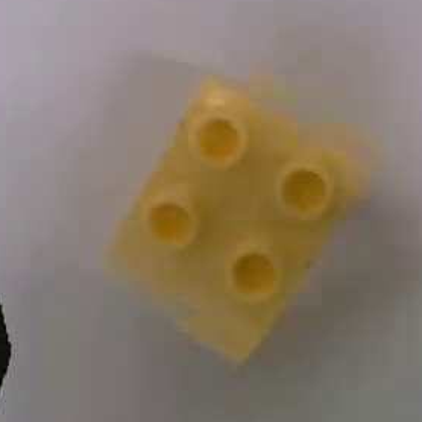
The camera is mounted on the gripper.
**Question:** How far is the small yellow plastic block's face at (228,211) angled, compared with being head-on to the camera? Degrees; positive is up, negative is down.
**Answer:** -16

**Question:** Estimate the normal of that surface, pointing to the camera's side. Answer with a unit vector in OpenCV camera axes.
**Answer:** [-0.20, 0.26, -0.94]

